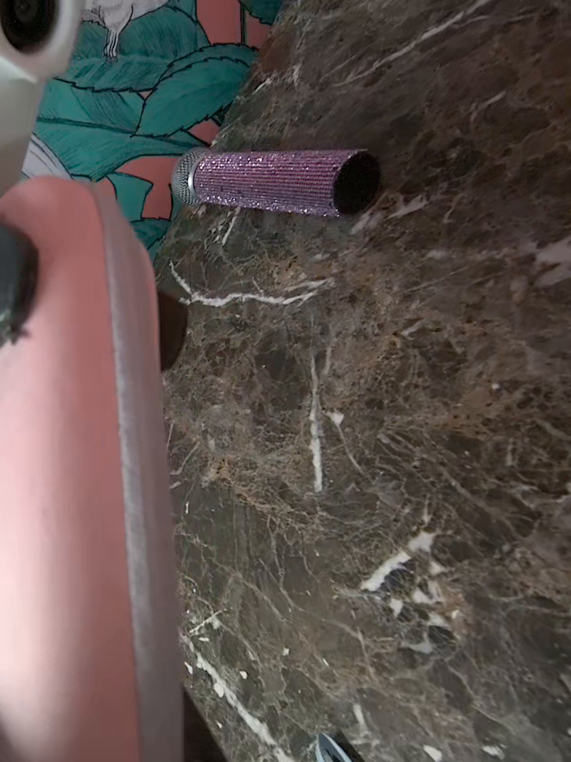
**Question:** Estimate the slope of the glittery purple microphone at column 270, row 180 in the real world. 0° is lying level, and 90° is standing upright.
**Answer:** 3°

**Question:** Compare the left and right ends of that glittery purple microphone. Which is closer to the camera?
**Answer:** Right

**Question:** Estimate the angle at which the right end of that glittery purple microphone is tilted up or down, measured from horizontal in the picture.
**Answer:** Down by 3°

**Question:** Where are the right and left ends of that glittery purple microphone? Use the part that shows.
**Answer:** column 381, row 187 and column 173, row 175

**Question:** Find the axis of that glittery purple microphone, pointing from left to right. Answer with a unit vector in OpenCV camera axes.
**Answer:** (0.60, 0.40, -0.69)

